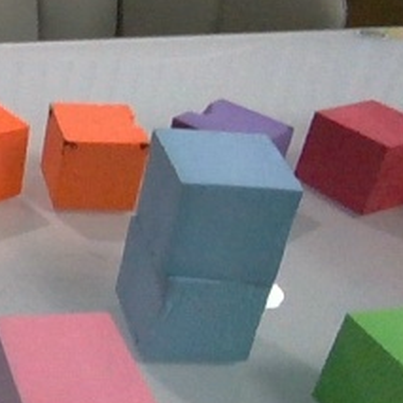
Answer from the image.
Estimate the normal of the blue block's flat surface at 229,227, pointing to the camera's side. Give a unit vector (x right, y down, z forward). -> (0.20, 0.55, -0.81)
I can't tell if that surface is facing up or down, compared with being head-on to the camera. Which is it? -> Down
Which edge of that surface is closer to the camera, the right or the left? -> Left
